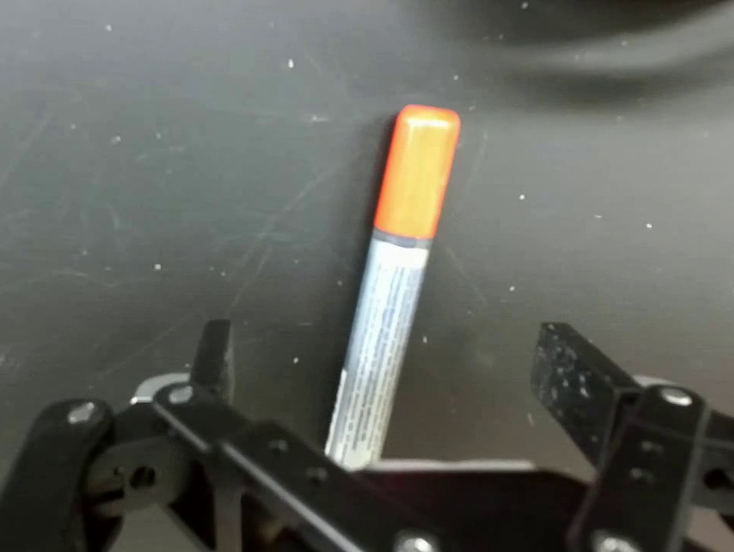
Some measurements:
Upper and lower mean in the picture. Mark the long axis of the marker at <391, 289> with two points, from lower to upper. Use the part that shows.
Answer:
<351, 470> and <431, 107>
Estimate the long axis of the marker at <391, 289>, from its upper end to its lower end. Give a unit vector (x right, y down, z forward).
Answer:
x=-0.19, y=0.95, z=0.25
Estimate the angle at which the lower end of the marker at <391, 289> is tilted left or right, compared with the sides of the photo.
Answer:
12 degrees left
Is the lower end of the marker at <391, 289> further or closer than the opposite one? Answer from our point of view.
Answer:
Further
